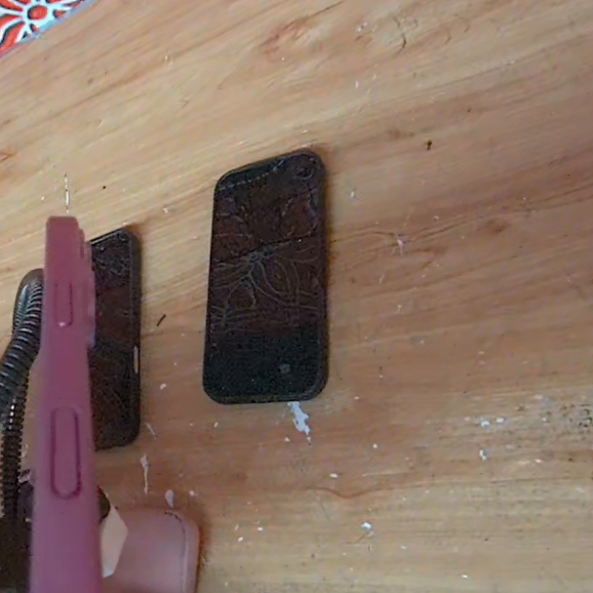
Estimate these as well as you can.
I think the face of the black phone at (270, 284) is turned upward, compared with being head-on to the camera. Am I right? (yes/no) yes
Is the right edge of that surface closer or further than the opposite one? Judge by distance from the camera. closer
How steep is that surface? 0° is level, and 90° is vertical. 2 deg
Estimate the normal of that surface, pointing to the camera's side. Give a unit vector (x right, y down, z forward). (-0.41, -0.36, -0.84)
